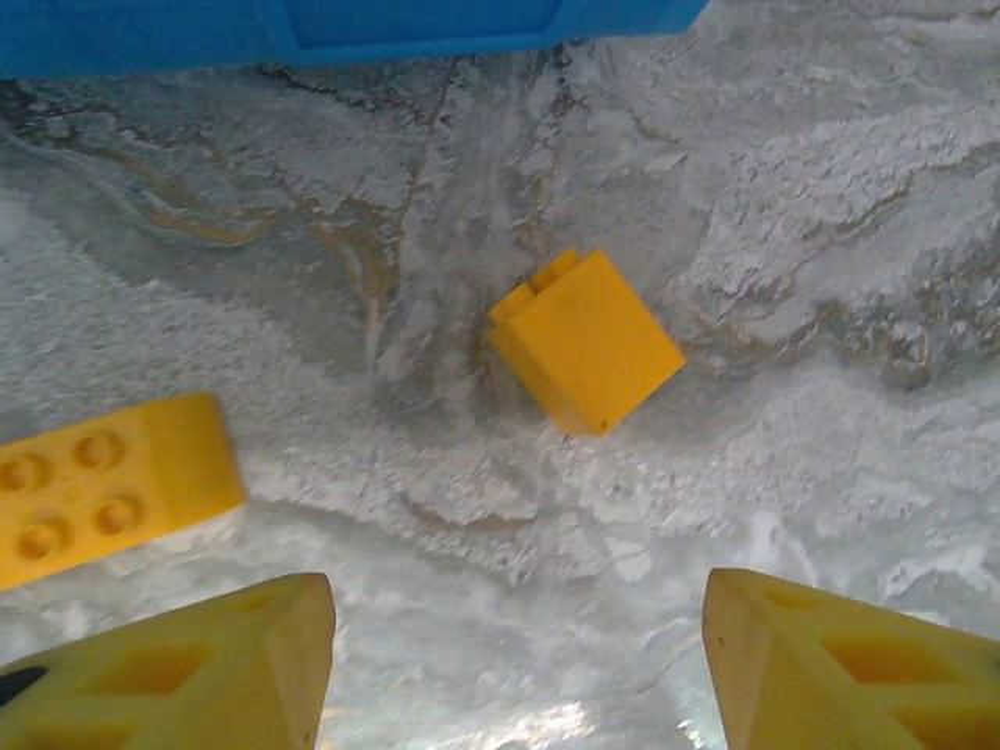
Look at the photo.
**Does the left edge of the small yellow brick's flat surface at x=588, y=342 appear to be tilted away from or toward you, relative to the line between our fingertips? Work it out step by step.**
Normal (right, down, forward): (0.18, -0.07, -0.98)
Line between the fingertips: (1.00, 0.00, -0.03)
Result: Toward

